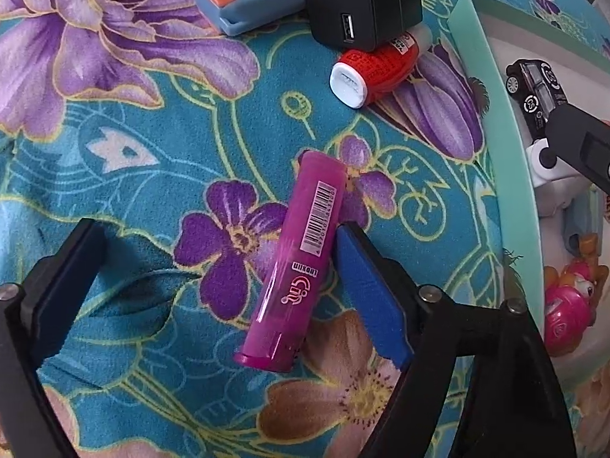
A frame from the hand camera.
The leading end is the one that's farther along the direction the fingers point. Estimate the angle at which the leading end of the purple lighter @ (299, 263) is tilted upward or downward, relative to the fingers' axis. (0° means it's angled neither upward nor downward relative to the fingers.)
Up by 43°.

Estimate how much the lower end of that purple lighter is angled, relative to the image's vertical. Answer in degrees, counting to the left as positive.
17

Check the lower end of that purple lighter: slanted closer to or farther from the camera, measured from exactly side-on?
Closer.

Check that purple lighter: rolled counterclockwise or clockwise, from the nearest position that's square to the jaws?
CW.

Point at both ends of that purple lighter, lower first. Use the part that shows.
(262, 370) and (327, 153)

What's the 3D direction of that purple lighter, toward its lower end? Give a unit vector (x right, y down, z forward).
(-0.24, 0.92, -0.32)

